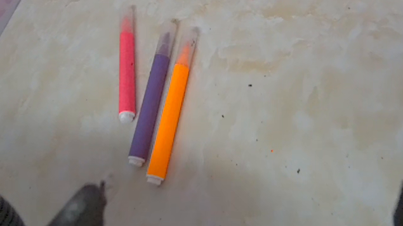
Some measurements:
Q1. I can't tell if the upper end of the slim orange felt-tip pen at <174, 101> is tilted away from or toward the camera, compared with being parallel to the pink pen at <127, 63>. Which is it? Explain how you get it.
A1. Ends: upper <192, 26>; lower <153, 184>
Axis, lower to upper (right, down, forward): x=0.20, y=-0.93, z=0.30
Other ends: upper <127, 6>; lower <127, 122>
Other axis, lower to upper: x=-0.14, y=-0.85, z=0.51
Result: toward

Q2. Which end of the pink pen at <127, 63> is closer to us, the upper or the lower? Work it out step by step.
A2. Ends: upper <127, 6>; lower <127, 122>
Axis, lower to upper (right, down, forward): x=-0.14, y=-0.85, z=0.51
Result: lower

